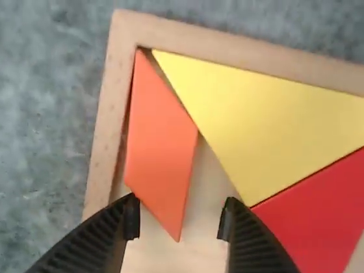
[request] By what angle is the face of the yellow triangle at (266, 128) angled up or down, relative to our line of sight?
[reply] Down by 10°
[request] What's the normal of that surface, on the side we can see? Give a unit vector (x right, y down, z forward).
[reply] (-0.02, 0.19, -0.98)
